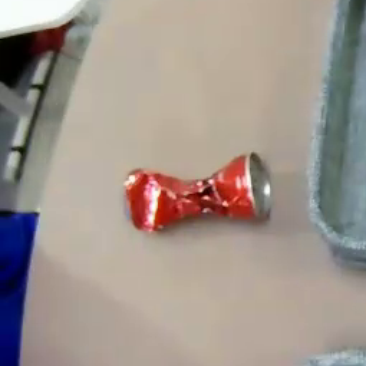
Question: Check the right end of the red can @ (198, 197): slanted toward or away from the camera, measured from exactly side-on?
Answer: Toward.

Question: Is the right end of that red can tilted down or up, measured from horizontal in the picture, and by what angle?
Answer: Up by 7°.

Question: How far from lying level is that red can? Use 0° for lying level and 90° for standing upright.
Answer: 1°.

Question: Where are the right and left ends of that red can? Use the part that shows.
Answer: (271, 188) and (125, 206)

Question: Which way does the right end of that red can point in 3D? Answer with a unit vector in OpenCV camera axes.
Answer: (0.87, -0.11, -0.47)

